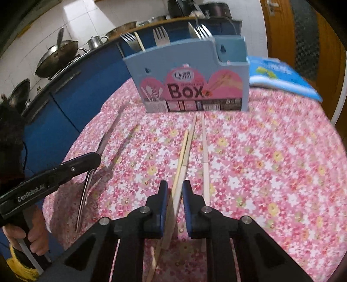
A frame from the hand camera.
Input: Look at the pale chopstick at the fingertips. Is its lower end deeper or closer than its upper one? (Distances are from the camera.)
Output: closer
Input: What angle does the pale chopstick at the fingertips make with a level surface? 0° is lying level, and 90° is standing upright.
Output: 1°
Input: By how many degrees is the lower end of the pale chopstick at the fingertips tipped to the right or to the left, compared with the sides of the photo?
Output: 13° to the left
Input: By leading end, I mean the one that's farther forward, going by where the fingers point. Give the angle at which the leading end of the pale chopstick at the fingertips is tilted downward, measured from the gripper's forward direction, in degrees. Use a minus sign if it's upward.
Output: -40
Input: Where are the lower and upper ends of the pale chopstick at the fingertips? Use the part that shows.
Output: (164,249) and (195,114)
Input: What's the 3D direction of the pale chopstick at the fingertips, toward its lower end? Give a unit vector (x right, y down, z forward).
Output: [-0.23, 0.75, -0.62]
